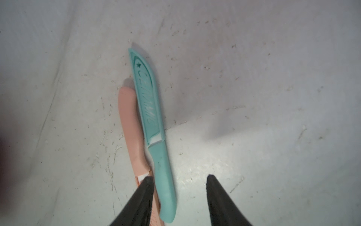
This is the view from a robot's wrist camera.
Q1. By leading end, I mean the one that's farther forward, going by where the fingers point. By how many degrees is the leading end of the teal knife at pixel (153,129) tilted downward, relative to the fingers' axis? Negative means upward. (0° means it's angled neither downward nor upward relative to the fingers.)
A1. -73

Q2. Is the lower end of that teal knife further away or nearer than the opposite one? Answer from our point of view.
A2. Further away

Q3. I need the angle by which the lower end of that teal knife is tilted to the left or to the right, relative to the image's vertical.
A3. 11° to the right

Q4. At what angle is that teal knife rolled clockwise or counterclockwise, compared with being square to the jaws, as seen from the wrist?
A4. 11° counterclockwise

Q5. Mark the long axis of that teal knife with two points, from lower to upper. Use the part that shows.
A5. (172,222) and (137,47)

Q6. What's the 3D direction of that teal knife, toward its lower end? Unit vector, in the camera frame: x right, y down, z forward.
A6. [0.17, 0.97, 0.18]

